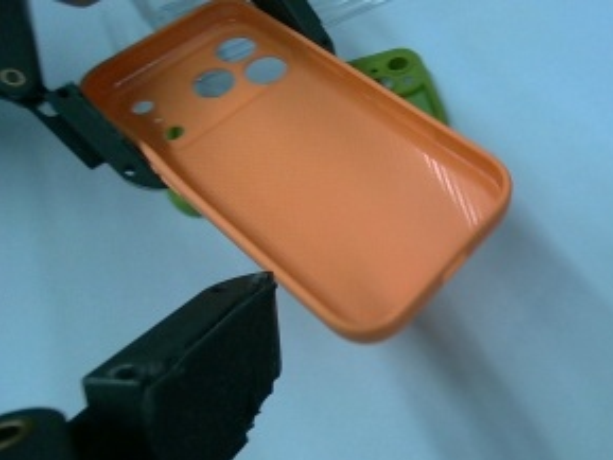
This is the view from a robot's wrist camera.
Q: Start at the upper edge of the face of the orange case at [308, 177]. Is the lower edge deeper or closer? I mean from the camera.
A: closer
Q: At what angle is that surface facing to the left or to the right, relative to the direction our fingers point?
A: to the left by 3°
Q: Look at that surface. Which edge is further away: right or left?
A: the left edge
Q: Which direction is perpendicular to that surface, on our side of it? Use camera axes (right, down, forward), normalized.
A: (-0.29, -0.46, -0.84)
